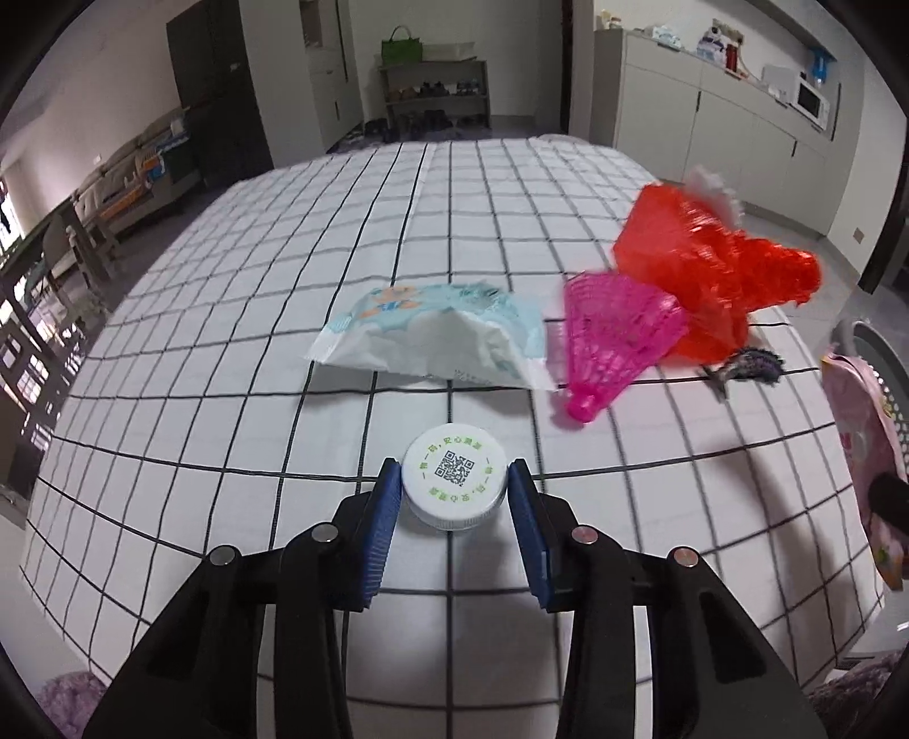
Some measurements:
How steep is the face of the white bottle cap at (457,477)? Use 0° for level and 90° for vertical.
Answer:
6°
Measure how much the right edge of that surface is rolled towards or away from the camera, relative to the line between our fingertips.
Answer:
0°
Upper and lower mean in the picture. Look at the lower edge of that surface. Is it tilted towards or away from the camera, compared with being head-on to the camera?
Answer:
towards
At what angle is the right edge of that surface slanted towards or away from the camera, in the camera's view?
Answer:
2° away
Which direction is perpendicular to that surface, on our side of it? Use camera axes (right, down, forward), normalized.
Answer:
x=0.02, y=-0.58, z=-0.81
